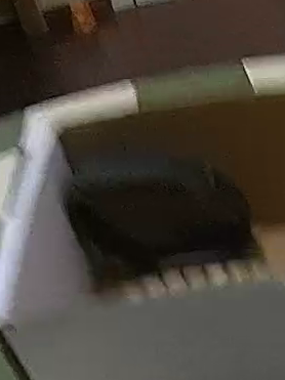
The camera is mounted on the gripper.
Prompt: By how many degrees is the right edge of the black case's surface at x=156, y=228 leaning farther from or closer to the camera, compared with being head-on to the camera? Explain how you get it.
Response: Normal (right, down, forward): (-0.07, 0.56, -0.83)
Result: 4° closer to the camera.

